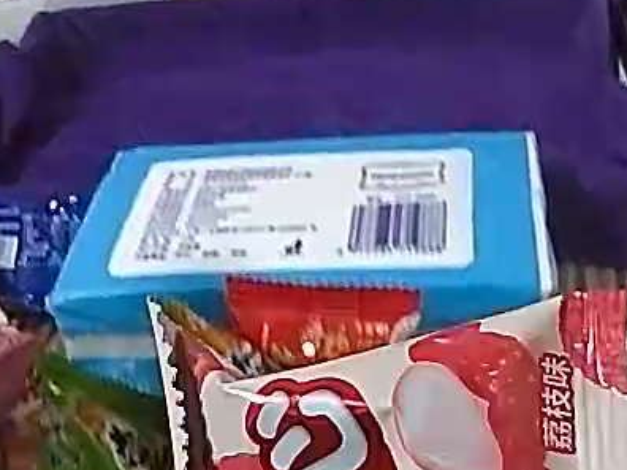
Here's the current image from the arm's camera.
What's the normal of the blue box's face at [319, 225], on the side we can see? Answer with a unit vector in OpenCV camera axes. (-0.13, -0.79, -0.61)
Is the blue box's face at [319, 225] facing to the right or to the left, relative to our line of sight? left
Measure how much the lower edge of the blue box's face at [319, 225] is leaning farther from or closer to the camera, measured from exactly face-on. closer by 53°
